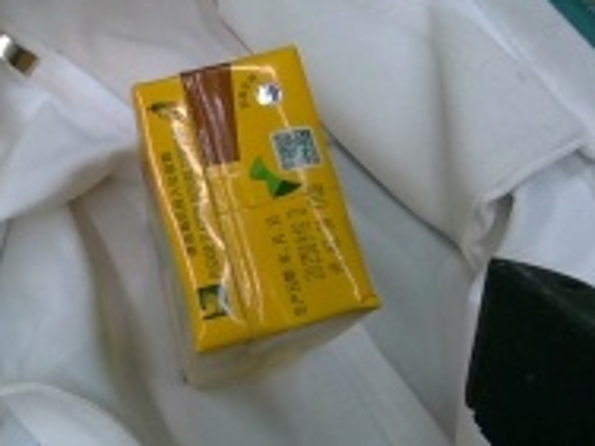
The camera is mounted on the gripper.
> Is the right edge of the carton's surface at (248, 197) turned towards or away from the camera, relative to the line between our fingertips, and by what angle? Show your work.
Normal (right, down, forward): [0.16, -0.29, -0.94]
Line between the fingertips: [0.98, 0.01, 0.22]
Result: 3 degrees towards
